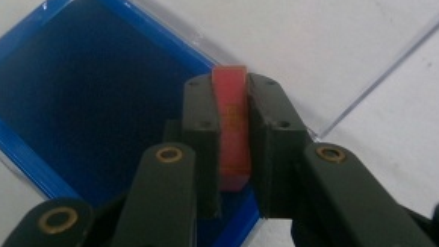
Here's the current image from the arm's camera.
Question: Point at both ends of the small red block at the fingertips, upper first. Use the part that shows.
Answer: (229, 65) and (238, 190)

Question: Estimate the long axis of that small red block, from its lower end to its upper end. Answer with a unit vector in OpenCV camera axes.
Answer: (-0.05, -0.92, 0.38)

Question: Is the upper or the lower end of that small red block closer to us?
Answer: lower

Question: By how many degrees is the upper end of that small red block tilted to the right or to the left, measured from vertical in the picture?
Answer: left by 4°

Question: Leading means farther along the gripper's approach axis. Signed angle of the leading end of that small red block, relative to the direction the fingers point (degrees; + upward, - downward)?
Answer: 43

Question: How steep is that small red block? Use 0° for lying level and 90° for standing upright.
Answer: 7°

